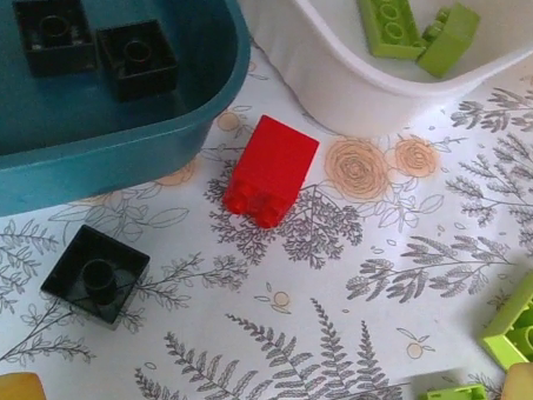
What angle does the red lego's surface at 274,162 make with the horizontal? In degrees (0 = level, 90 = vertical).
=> 1°
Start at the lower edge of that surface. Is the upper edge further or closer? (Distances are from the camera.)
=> Further
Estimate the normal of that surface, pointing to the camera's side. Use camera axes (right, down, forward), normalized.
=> (0.24, -0.40, -0.88)
